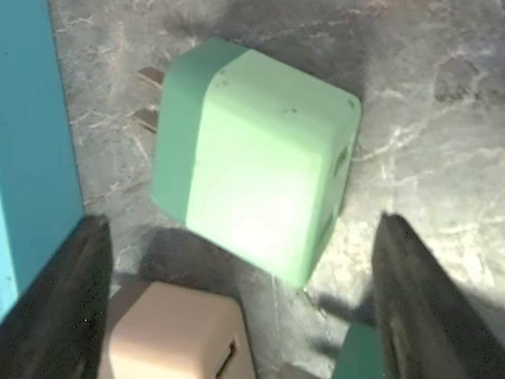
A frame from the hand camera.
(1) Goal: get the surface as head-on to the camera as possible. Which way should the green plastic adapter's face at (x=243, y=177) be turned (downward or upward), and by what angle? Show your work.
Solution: Normal (right, down, forward): [-0.44, 0.49, -0.76]
Result: turn it 32 degrees up
